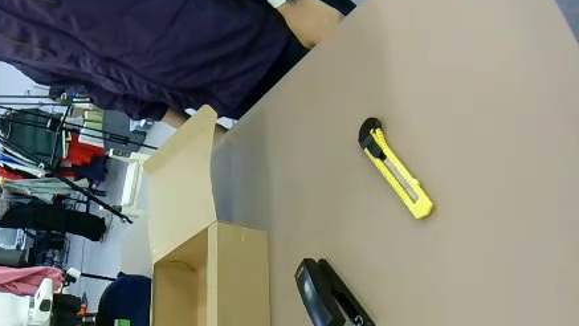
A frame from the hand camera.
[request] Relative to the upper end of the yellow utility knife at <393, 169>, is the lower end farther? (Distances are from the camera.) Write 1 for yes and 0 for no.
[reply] 0
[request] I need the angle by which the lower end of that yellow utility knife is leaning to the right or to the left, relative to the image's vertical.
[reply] 38 deg right
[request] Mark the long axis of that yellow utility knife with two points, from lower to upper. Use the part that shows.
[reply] <427, 215> and <358, 125>
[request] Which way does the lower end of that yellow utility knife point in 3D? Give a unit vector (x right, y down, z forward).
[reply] [0.37, 0.61, -0.71]
